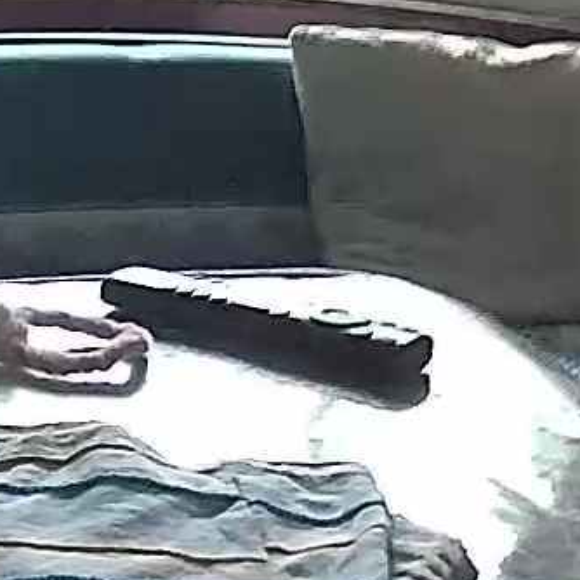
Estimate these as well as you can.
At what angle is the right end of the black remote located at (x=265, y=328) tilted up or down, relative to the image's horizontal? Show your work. Ends: right (x=427, y=374); left (x=101, y=288)
Result: 15 deg down
